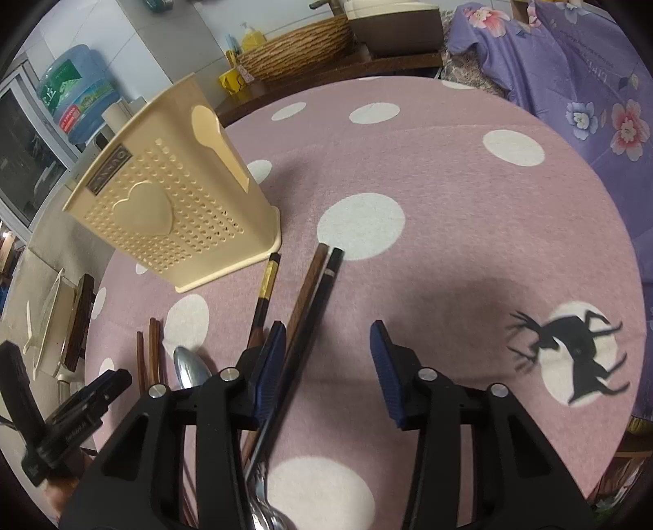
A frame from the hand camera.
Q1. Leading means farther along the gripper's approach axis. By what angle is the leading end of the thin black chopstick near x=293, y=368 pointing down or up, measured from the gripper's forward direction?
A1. 50° up

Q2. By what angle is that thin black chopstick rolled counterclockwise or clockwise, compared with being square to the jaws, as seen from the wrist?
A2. 25° clockwise

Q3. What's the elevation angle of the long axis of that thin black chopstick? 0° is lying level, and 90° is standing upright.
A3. 0°

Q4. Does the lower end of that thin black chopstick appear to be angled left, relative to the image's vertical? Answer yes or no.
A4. yes

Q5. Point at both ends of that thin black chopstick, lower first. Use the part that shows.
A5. x=248, y=483 and x=339, y=248

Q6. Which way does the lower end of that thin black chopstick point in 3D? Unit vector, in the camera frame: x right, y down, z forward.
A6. (-0.33, 0.85, -0.40)

